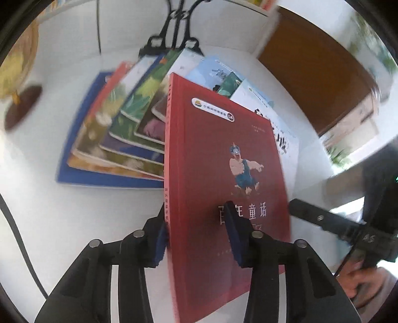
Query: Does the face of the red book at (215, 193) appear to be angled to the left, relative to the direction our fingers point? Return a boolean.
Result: false
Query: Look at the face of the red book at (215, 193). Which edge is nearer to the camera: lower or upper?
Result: the lower edge
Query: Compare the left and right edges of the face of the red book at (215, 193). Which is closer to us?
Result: the left edge
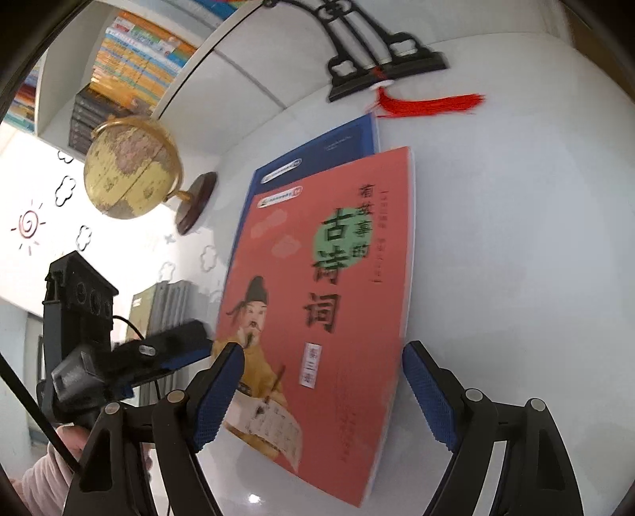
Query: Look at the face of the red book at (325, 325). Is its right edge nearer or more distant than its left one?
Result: nearer
